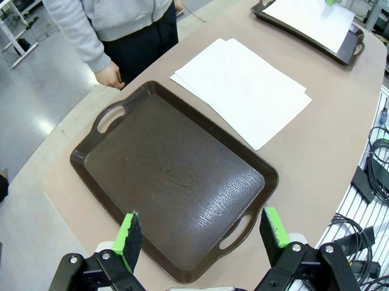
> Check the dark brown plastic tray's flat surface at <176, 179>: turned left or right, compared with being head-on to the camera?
left
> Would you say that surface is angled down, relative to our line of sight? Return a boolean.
false
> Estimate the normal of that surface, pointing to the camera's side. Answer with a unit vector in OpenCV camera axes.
x=-0.08, y=-0.38, z=-0.92
